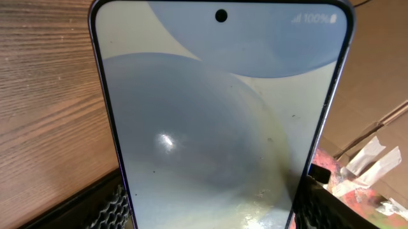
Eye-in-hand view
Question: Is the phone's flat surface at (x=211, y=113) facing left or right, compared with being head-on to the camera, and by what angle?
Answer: 1 deg left

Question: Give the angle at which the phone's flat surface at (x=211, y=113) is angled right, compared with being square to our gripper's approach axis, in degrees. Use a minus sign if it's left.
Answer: -2

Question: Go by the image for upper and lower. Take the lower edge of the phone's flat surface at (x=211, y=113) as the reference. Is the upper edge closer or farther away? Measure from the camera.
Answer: closer

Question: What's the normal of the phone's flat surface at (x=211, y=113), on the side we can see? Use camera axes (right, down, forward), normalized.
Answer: [-0.05, 0.43, -0.90]

